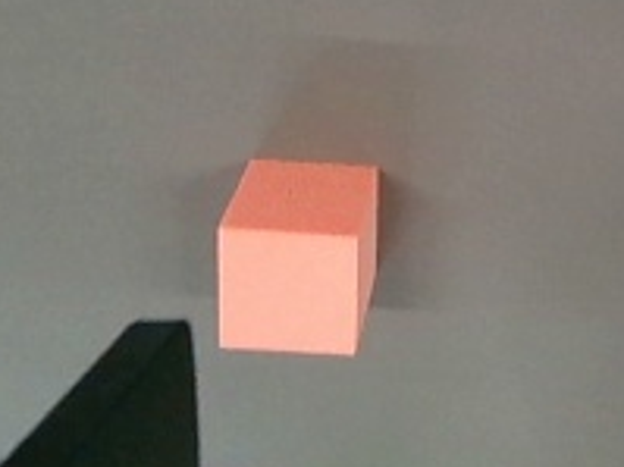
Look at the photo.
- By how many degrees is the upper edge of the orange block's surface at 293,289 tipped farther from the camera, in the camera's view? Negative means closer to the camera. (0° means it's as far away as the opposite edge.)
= -35
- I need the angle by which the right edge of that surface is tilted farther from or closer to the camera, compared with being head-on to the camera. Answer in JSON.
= {"direction": "closer", "degrees": 11}
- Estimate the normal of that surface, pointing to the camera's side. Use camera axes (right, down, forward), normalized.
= (-0.15, 0.53, -0.84)
